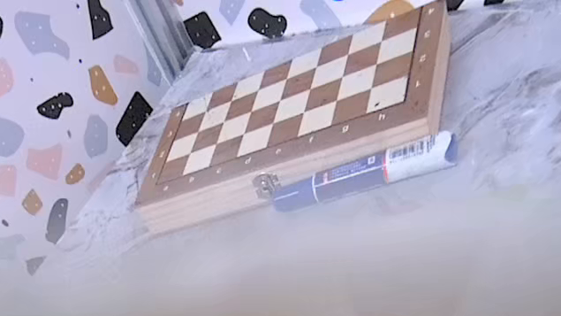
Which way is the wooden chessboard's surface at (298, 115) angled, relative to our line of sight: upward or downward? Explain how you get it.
Normal (right, down, forward): (-0.39, -0.78, -0.49)
Result: up
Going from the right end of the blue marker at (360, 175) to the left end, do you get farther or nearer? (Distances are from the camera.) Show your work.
Ends: left (272, 203); right (456, 145)
Axis, right to left (right, down, forward): (-0.87, 0.24, 0.43)
Result: farther
